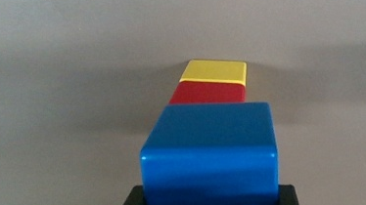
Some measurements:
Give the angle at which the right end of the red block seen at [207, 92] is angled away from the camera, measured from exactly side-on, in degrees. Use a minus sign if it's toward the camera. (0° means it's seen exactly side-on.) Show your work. Ends: right [245, 93]; left [169, 92]
Axis, left to right (right, down, forward): (0.99, 0.02, -0.17)
Result: -6
